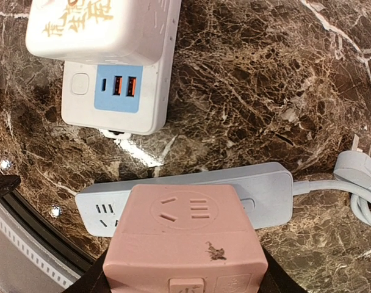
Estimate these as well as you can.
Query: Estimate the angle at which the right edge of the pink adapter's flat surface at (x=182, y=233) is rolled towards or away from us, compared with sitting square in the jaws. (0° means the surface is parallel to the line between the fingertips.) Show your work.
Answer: Normal (right, down, forward): x=0.03, y=-0.95, z=-0.32
Line between the fingertips: x=1.00, y=-0.01, z=-0.01
Result: 2 degrees away from us
